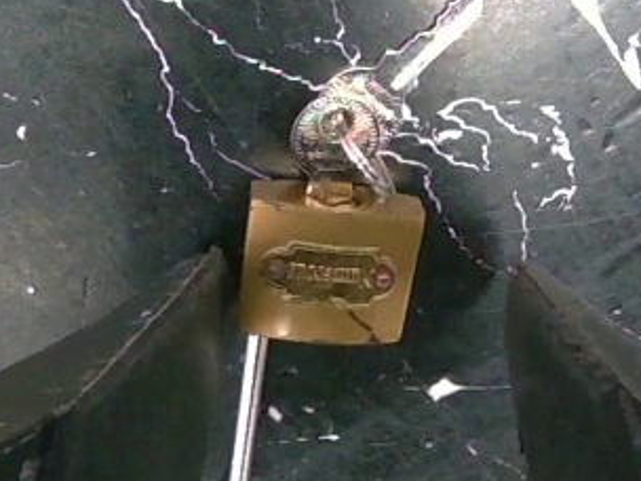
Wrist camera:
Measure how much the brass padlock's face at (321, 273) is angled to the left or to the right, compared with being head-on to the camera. left by 3 degrees
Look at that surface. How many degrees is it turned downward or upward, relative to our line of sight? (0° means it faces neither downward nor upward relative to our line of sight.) down by 25 degrees
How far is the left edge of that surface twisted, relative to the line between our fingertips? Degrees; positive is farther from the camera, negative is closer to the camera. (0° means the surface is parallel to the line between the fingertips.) -1
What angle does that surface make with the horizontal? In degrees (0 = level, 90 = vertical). 10 degrees
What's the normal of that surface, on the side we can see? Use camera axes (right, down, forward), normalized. x=-0.05, y=0.39, z=-0.92
